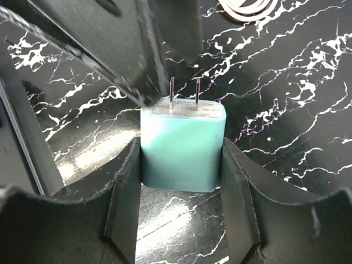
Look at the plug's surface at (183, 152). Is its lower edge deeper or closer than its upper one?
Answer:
Deeper
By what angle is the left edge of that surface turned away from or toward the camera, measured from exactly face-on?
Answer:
Away from the camera by 2 degrees
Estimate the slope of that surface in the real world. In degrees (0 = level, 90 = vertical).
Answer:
32 degrees
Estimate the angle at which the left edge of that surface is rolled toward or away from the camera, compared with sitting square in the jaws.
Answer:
Away from the camera by 1 degree
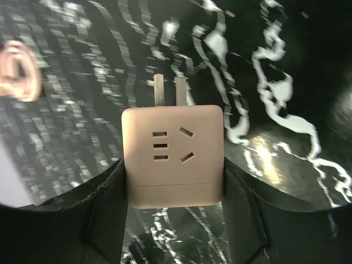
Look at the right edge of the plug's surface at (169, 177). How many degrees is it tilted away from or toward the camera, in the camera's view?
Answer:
Toward the camera by 2 degrees
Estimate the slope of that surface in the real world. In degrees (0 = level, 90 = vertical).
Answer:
38 degrees
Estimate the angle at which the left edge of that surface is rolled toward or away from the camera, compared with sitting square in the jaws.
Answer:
Toward the camera by 1 degree
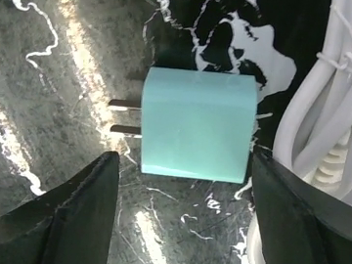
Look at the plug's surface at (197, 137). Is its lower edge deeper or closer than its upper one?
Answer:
Deeper
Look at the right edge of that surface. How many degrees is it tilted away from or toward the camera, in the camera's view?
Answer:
Toward the camera by 7 degrees
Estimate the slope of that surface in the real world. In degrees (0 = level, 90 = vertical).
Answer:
5 degrees
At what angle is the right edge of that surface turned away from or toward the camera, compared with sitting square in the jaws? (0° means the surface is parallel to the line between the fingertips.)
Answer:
Toward the camera by 7 degrees
